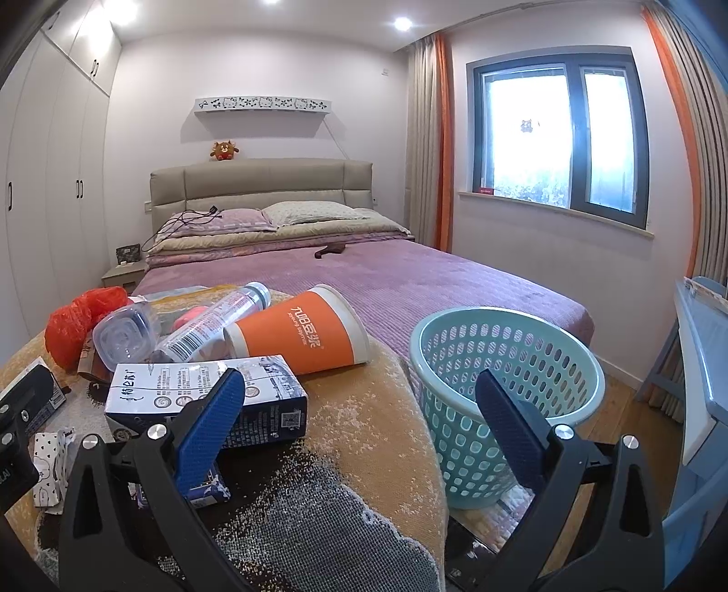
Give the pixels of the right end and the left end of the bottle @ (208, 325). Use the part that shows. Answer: (266, 286) and (153, 365)
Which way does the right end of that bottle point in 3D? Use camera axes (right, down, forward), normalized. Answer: x=0.17, y=-0.33, z=0.93
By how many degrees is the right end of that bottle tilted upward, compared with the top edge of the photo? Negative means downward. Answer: 35
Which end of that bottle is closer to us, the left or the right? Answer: left
